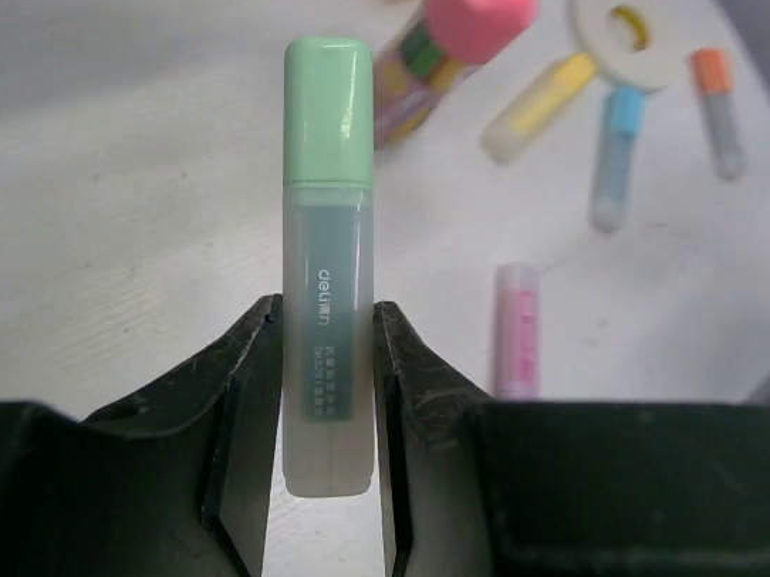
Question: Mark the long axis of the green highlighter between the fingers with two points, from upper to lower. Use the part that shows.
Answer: (x=329, y=38) and (x=325, y=496)

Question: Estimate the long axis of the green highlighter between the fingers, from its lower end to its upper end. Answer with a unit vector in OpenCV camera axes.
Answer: (0.01, -1.00, -0.06)

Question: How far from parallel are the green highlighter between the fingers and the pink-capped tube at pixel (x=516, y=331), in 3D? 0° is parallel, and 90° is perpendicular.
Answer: 26°

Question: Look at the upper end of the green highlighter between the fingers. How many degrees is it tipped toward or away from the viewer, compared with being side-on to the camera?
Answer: toward the viewer by 1°

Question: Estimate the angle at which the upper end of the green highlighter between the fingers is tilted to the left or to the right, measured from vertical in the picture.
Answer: to the right by 1°

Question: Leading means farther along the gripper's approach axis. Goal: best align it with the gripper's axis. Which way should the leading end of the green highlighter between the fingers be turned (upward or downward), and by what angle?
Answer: turn it downward by 39°

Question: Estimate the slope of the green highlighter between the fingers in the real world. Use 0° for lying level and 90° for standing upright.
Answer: 14°

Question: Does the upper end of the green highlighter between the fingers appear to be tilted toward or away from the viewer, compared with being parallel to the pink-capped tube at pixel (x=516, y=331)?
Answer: toward the viewer

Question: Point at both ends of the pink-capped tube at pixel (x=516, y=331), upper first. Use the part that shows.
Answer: (x=515, y=263) and (x=516, y=401)

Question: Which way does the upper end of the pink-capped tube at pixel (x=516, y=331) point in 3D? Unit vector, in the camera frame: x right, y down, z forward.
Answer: (0.09, -0.92, 0.38)

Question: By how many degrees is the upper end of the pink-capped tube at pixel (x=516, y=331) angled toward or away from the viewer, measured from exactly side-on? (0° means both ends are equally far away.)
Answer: away from the viewer by 19°

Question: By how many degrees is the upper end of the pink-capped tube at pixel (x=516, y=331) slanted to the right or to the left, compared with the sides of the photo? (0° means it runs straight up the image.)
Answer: 0°

